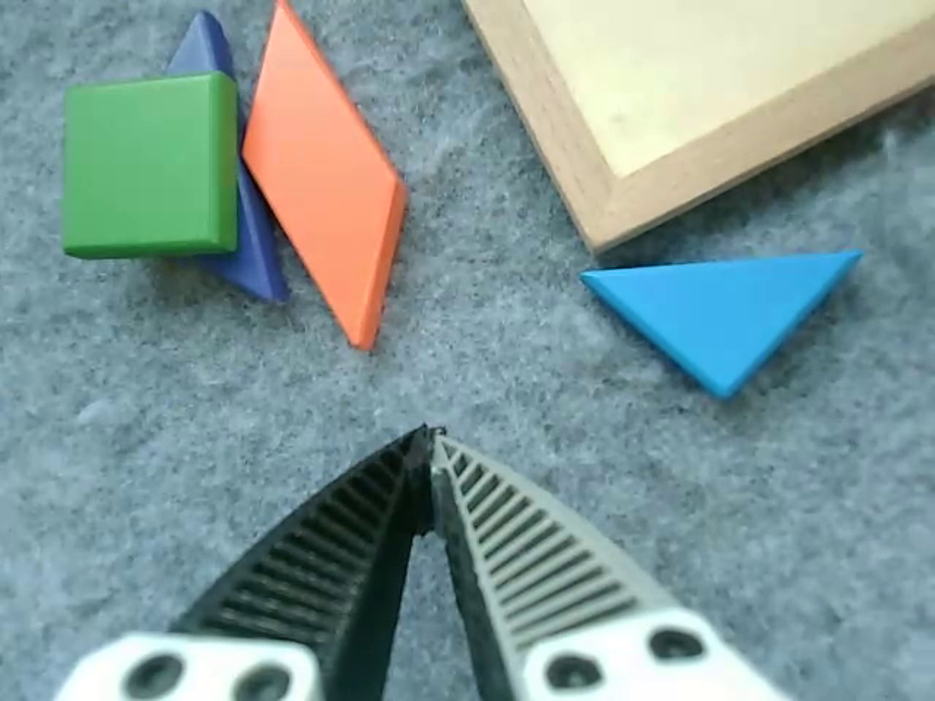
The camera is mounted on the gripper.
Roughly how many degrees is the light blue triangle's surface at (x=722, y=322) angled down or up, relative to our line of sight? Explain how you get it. Normal (right, down, forward): x=-0.20, y=-0.06, z=-0.98
Result: 6° up
